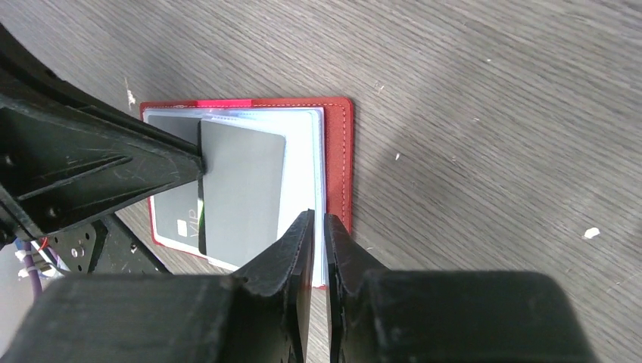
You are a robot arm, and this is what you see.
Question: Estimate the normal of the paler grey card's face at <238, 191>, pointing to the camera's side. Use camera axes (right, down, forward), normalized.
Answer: [-0.45, 0.21, -0.87]

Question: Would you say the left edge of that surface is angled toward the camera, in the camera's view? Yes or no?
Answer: no

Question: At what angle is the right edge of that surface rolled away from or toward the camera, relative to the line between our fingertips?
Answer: 26 degrees toward the camera

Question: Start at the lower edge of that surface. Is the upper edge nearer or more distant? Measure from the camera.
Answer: nearer

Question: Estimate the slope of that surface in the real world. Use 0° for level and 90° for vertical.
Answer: 2 degrees

